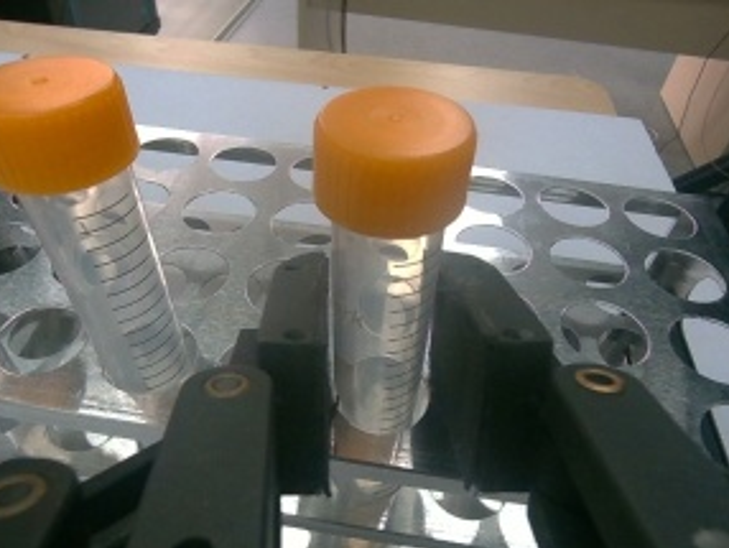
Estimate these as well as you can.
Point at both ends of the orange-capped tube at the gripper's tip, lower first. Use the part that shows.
<374, 444> and <395, 87>

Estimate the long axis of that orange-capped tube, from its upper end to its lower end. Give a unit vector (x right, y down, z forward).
[-0.02, 0.72, 0.70]

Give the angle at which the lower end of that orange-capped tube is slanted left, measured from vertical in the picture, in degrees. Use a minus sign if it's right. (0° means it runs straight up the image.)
3

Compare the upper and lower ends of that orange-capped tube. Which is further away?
the lower end

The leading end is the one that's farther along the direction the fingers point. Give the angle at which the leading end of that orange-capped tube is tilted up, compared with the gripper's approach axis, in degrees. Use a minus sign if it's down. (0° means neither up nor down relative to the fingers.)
-60

